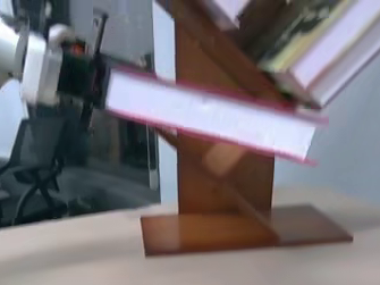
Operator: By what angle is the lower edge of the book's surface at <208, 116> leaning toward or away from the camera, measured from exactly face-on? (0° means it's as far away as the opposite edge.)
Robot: Toward by 4 degrees
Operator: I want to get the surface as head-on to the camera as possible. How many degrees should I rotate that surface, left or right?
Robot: Turn it right by 6 degrees
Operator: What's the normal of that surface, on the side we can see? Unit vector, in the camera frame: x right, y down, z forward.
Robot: [-0.14, -0.02, -0.99]
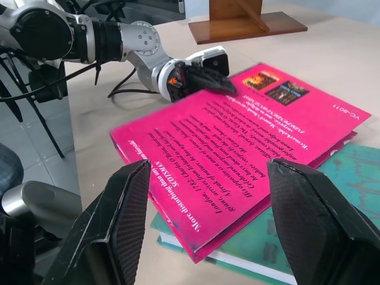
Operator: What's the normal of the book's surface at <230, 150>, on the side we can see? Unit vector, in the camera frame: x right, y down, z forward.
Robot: [-0.08, -0.73, -0.68]
